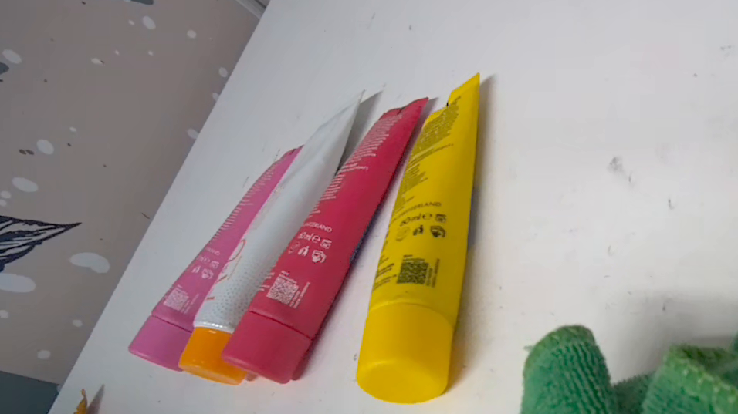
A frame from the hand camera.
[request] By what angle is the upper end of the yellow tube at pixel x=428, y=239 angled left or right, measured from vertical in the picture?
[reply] 13 deg right
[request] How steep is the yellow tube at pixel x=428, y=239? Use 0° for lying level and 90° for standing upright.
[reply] 9 deg
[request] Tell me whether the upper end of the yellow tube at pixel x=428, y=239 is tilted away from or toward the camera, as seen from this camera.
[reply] away
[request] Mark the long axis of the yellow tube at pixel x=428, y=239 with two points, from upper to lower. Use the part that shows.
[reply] x=466, y=69 and x=392, y=402
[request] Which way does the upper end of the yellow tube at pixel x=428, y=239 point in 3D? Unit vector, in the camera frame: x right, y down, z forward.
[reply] x=0.25, y=-0.73, z=0.63
